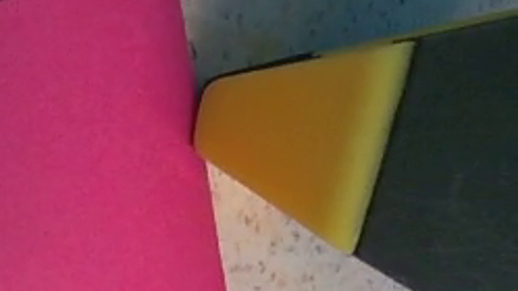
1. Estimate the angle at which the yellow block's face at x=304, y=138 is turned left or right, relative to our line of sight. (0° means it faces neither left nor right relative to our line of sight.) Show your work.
Normal (right, down, forward): x=-0.64, y=-0.05, z=-0.77
Result: Left by 37°
